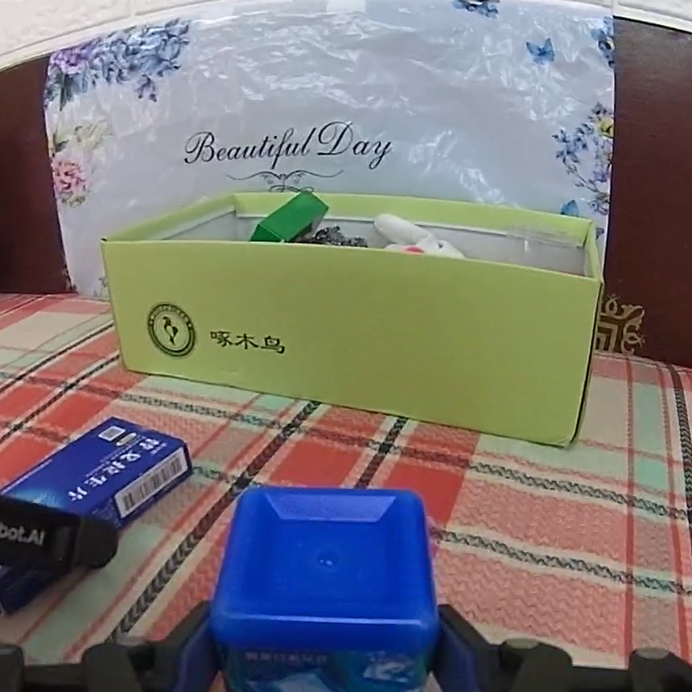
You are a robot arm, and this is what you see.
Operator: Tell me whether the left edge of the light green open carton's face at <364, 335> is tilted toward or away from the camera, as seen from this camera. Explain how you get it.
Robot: Normal (right, down, forward): (-0.35, 0.39, -0.85)
Result: away
